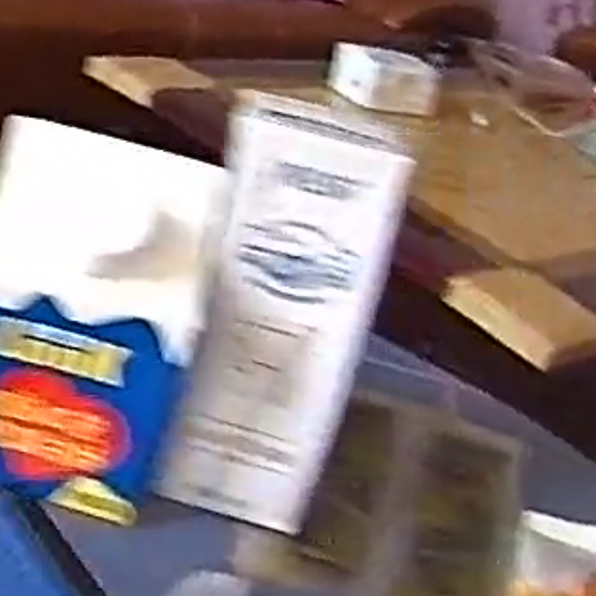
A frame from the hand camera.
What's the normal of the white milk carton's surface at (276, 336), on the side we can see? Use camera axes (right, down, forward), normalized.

(-0.01, 0.35, -0.94)

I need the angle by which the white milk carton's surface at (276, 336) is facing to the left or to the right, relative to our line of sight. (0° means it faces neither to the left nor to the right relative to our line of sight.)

2 deg left

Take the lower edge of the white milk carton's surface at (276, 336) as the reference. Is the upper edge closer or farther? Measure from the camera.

closer

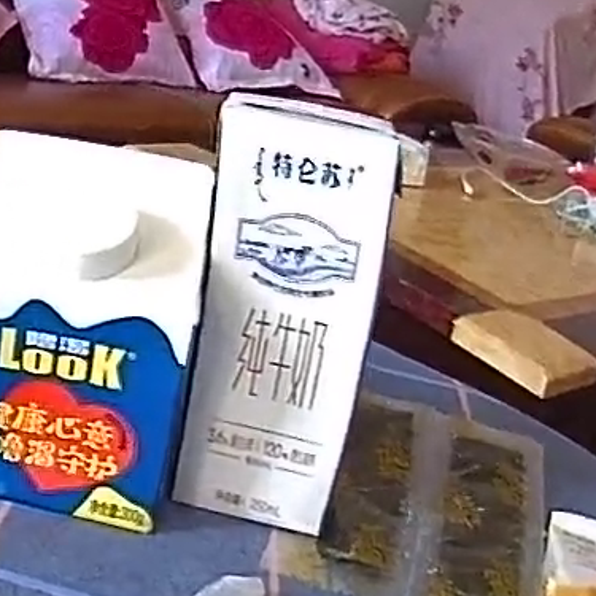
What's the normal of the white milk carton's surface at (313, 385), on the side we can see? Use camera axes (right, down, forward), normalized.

(0.00, 0.29, -0.96)

